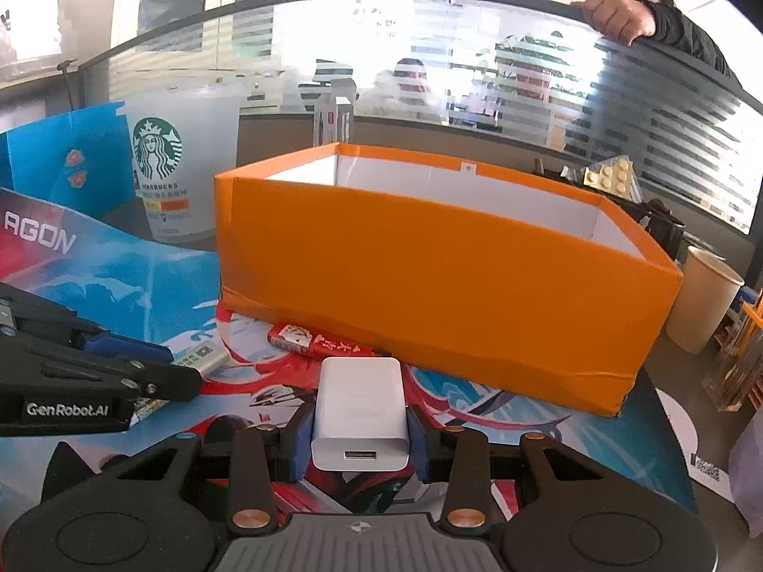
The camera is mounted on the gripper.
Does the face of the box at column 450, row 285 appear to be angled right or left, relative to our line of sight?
left

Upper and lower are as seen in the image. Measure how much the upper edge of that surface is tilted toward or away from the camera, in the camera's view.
toward by 24°

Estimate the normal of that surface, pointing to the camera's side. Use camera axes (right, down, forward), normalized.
x=-0.31, y=0.40, z=-0.86

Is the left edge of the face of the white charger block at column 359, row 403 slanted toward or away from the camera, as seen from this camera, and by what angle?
toward by 1°

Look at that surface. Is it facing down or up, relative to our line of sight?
up

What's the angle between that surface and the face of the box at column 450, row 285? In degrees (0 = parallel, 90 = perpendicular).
88°

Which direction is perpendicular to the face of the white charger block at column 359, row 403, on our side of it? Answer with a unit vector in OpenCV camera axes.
x=0.05, y=-0.88, z=-0.48

